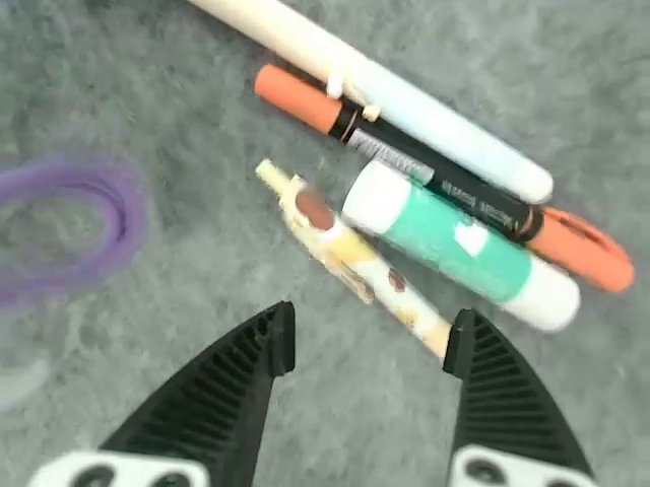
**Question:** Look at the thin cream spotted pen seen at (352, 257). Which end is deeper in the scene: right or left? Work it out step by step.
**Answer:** Ends: right (453, 350); left (255, 168)
Axis, left to right (right, down, forward): x=0.73, y=0.67, z=0.10
Result: Right

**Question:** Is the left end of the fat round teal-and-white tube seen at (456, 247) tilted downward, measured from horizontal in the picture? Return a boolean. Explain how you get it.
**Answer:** Ends: left (351, 186); right (575, 315)
Result: False

